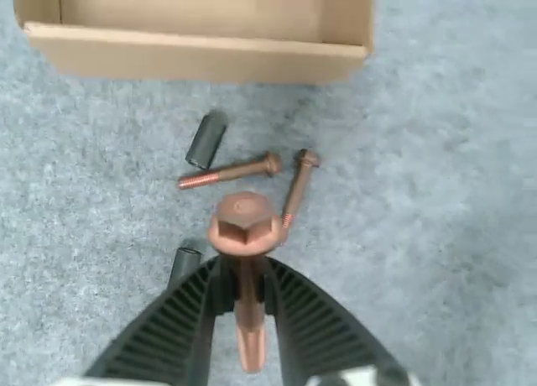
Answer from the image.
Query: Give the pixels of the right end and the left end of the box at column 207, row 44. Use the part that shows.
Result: column 373, row 43 and column 21, row 46
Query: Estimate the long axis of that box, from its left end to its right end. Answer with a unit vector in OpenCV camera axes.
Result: [0.95, -0.11, 0.28]
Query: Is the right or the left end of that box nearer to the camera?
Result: The left end
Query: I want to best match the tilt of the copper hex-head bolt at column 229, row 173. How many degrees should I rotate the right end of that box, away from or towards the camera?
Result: Turn it towards the camera by 3°
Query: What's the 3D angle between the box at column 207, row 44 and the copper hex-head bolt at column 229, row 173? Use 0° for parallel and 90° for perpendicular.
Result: 8°
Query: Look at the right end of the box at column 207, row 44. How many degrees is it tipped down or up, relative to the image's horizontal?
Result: 0°
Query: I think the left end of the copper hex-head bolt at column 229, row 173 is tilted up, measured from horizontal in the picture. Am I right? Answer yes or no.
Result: No
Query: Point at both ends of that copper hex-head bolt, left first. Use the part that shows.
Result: column 176, row 184 and column 281, row 162
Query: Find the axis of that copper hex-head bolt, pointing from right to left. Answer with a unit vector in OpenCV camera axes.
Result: [-0.96, 0.22, -0.19]
